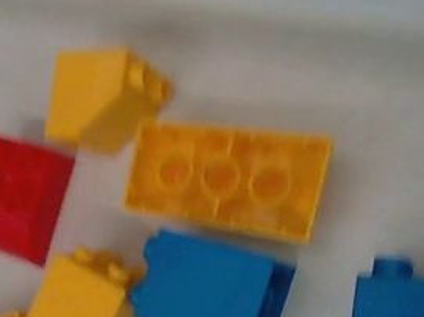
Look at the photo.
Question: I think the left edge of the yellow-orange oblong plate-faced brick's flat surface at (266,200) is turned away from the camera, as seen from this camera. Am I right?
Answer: yes

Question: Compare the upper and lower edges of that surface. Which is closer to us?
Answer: lower

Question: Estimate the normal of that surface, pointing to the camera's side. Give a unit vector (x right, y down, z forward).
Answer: (-0.37, -0.20, -0.91)

